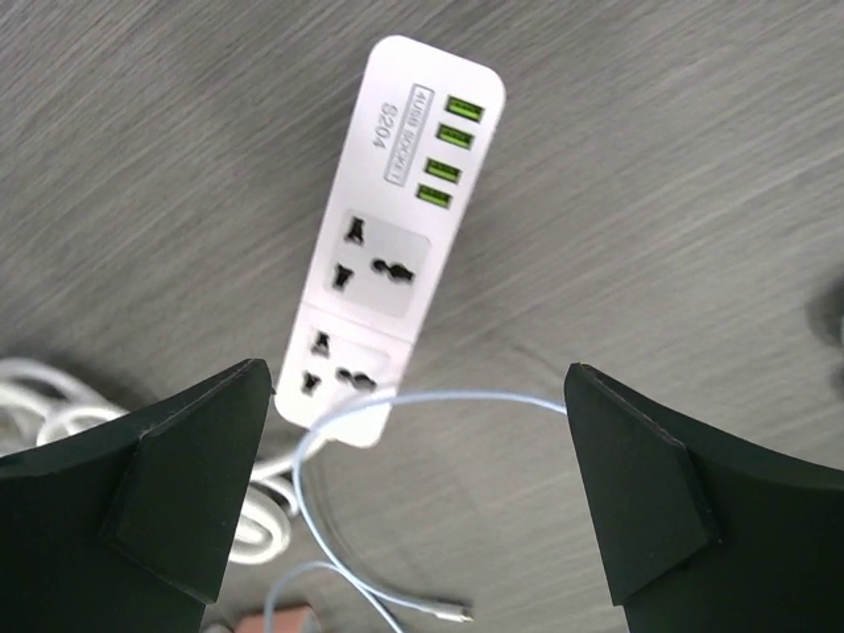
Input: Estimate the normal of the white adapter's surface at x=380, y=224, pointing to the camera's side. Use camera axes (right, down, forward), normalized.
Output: (-0.12, 0.33, -0.94)
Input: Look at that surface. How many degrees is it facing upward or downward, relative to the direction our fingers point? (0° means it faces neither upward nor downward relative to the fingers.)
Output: 31 deg up
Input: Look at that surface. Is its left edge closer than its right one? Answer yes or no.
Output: No
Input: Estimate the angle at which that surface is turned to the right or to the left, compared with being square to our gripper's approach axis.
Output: 8 deg left
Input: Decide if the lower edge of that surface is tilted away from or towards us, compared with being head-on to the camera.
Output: Away
